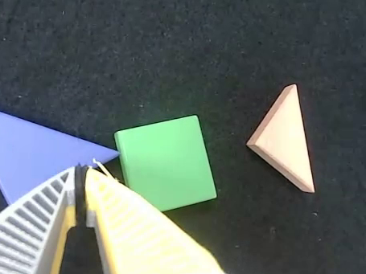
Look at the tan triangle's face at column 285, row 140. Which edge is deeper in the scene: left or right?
right
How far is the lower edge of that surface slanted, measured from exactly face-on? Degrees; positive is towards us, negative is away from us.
4
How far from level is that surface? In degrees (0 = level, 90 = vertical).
2 degrees
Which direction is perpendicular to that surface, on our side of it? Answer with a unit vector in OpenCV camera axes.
[0.39, -0.06, -0.92]
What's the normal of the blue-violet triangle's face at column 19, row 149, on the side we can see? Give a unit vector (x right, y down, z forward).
[0.36, -0.10, -0.93]
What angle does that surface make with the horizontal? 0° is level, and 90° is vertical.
2 degrees
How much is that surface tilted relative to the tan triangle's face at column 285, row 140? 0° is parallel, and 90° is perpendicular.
3 degrees
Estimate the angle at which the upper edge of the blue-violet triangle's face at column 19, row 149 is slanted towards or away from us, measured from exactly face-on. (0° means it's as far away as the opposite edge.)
away by 4 degrees
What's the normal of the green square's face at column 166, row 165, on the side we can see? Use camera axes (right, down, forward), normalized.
[0.35, -0.08, -0.93]
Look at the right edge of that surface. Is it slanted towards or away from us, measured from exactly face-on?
away
